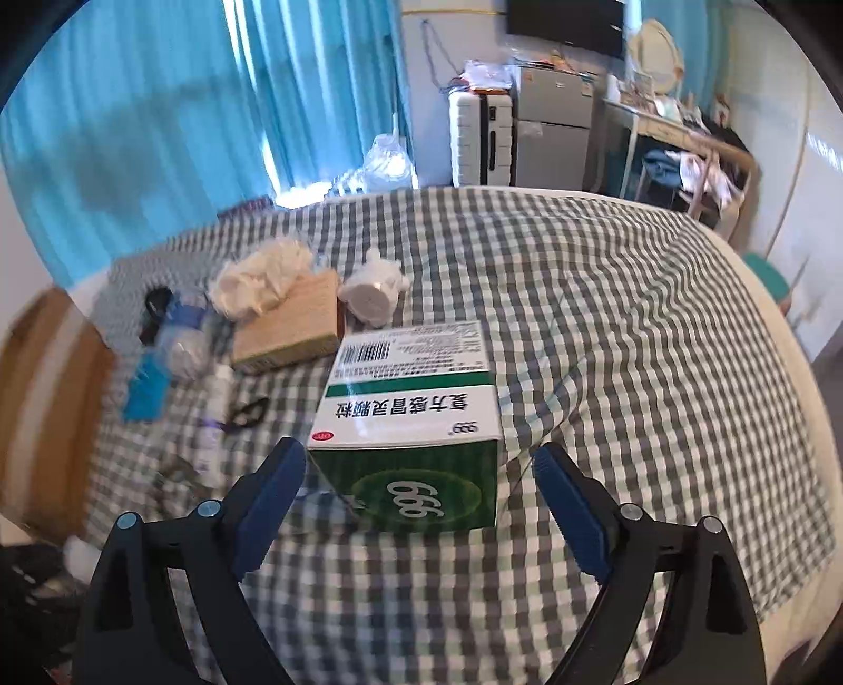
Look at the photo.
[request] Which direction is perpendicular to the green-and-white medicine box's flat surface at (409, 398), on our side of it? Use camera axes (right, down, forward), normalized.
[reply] [-0.18, -0.77, -0.61]
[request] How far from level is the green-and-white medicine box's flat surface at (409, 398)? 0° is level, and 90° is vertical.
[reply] 17 degrees
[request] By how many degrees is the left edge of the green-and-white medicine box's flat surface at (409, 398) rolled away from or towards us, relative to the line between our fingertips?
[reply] 11 degrees away
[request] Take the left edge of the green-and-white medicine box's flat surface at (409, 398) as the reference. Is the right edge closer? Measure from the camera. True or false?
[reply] true
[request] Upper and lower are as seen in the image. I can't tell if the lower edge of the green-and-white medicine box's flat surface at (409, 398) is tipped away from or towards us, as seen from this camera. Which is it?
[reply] towards
